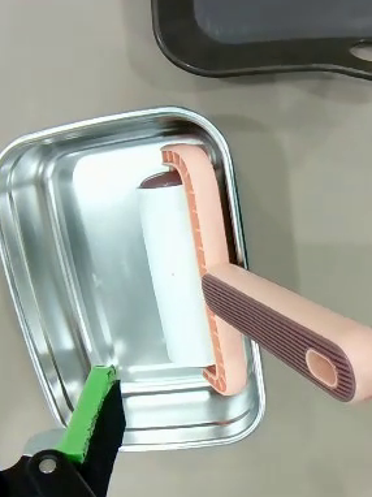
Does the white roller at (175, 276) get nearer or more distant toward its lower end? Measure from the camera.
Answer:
More distant
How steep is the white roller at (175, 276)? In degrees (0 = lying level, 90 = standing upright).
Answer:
3°
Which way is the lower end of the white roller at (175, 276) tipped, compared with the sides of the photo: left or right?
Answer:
Right
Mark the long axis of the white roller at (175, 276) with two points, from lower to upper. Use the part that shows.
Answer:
(192, 368) and (160, 184)
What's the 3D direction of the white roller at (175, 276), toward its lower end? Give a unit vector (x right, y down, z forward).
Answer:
(0.16, 0.97, 0.17)
